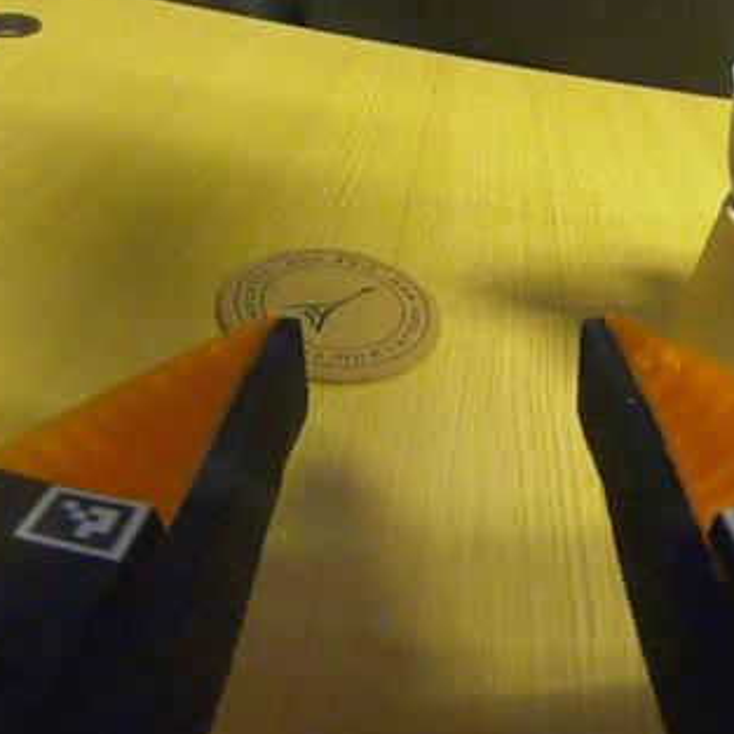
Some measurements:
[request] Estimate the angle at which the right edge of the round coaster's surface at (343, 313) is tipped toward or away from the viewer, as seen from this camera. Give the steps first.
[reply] Normal (right, down, forward): (0.11, -0.66, -0.74)
Result: 8 degrees away
